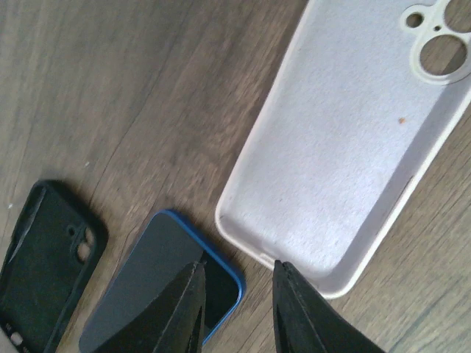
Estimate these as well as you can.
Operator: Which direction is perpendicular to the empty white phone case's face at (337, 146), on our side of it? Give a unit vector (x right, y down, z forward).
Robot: (-0.35, 0.09, -0.93)
